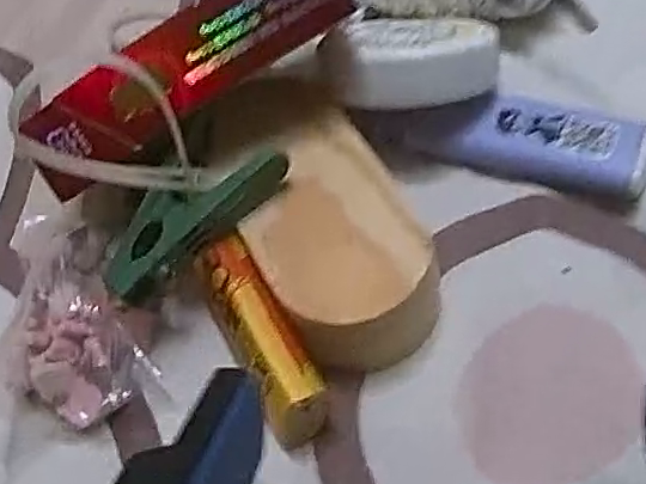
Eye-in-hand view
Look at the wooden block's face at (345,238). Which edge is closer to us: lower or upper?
The lower edge
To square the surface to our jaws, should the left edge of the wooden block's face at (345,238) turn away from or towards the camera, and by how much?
Turn it towards the camera by 2°
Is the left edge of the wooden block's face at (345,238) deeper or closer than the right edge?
Deeper
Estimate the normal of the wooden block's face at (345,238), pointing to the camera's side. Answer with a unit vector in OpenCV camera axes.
x=-0.16, y=-0.56, z=-0.81
